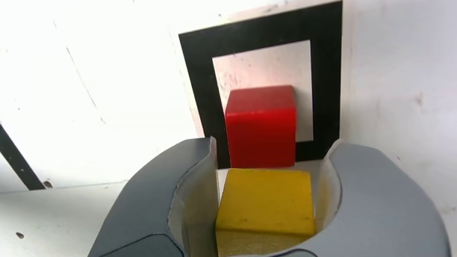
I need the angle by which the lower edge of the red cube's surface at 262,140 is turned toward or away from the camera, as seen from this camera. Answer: 29° away
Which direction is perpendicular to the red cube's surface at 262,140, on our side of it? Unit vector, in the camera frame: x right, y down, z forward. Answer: [-0.12, 0.45, -0.89]
